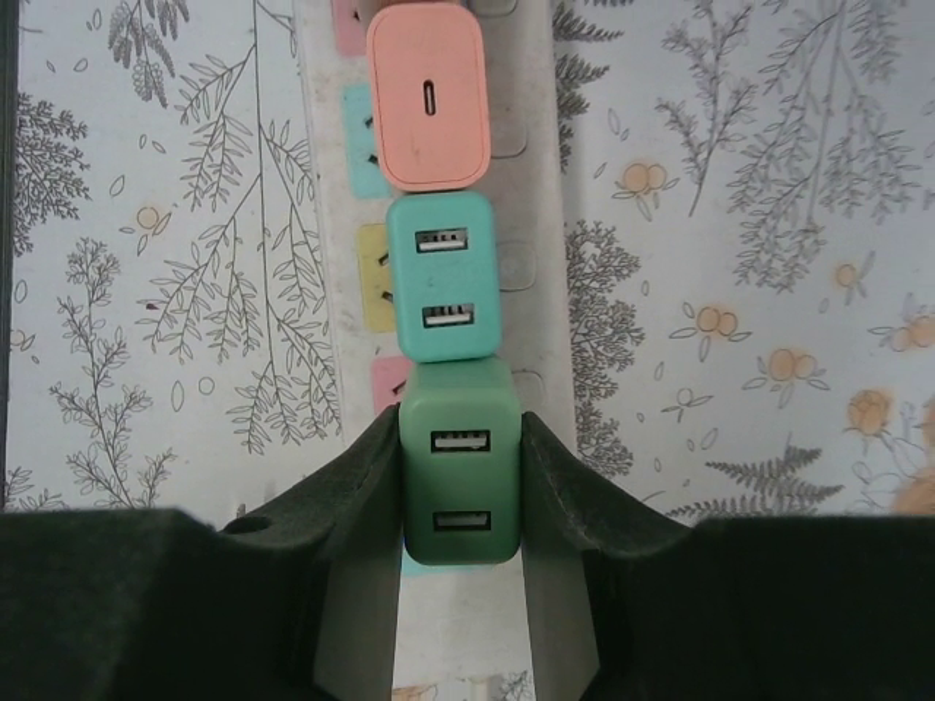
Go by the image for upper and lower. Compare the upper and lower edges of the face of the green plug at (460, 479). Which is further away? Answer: Lower
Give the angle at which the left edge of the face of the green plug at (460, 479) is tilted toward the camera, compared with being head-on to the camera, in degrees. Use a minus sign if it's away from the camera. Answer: 1
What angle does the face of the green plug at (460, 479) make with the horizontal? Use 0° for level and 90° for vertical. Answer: 3 degrees
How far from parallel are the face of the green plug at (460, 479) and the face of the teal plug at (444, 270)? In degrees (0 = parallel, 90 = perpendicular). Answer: 4 degrees
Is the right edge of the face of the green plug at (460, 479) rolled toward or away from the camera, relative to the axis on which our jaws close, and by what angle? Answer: 2 degrees away
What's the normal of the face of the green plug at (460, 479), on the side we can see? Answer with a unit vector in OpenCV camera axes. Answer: (0.03, 0.16, -0.99)
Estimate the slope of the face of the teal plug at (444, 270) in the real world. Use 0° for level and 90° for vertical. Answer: 1 degree
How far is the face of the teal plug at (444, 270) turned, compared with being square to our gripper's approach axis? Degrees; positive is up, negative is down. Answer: 42
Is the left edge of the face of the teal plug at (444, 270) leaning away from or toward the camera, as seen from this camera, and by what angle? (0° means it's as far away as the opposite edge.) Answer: 3 degrees toward
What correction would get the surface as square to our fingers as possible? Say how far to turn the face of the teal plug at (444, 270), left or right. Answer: Turn it 8 degrees left
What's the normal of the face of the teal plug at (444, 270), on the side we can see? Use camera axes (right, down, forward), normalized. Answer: (0.09, 0.13, -0.99)
